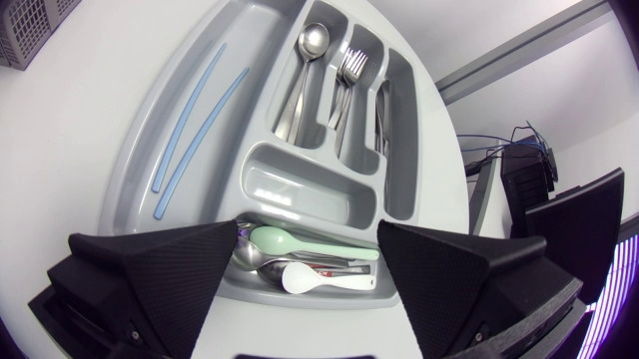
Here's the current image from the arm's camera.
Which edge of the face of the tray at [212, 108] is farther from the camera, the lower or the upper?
upper
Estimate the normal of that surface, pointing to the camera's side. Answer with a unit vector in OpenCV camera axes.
[0.48, -0.25, -0.84]
